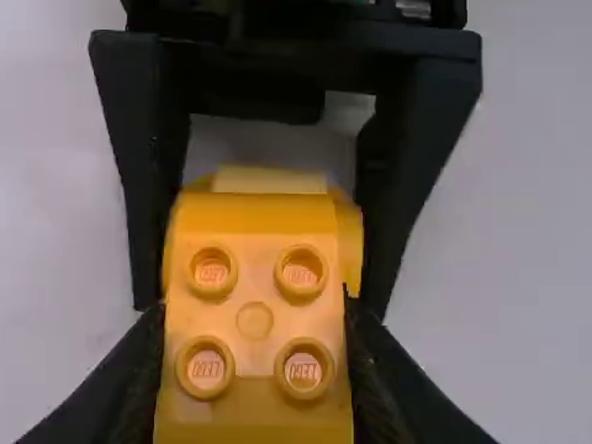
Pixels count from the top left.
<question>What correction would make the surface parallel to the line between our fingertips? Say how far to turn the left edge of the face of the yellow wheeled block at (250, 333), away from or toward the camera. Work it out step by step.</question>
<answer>Normal (right, down, forward): [0.06, -0.36, -0.93]
Line between the fingertips: [1.00, -0.01, 0.08]
Result: Turn it 1° toward the camera.</answer>
